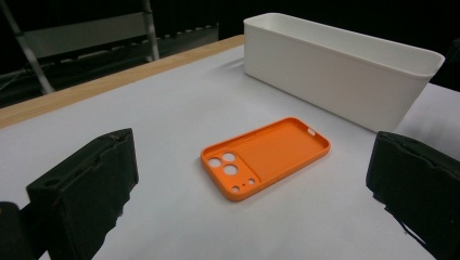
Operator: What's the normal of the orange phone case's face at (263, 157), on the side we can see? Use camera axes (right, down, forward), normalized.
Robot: (0.04, -0.76, -0.65)
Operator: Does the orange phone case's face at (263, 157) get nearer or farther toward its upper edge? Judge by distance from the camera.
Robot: farther
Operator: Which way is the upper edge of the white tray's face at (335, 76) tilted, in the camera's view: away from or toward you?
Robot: toward me
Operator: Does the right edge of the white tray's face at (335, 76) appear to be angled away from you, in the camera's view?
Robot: no
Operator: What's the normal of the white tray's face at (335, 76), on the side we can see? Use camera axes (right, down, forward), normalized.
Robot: (-0.69, 0.49, -0.54)
